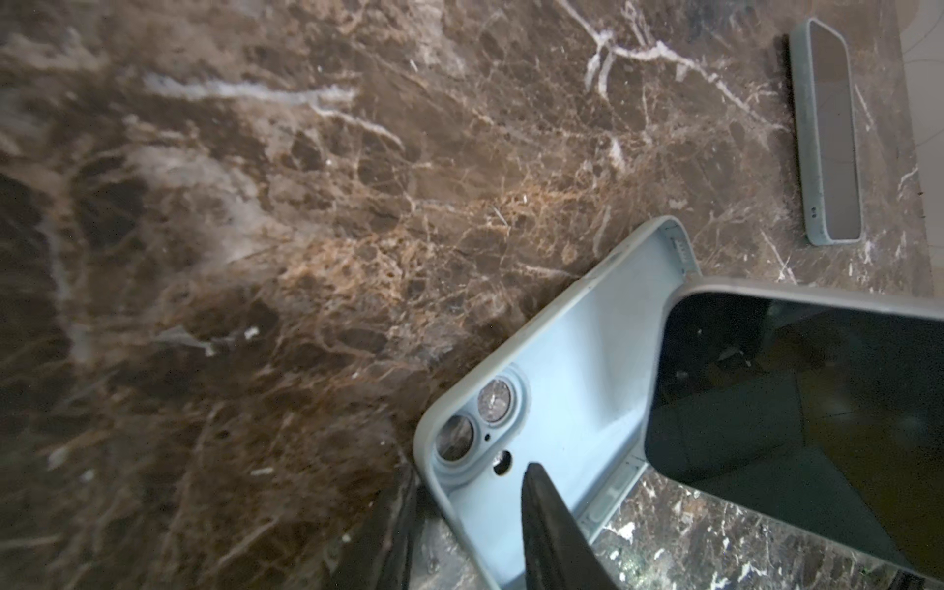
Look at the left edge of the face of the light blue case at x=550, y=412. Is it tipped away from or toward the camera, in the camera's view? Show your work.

Normal (right, down, forward): x=0.47, y=-0.02, z=-0.88
Result: Toward the camera

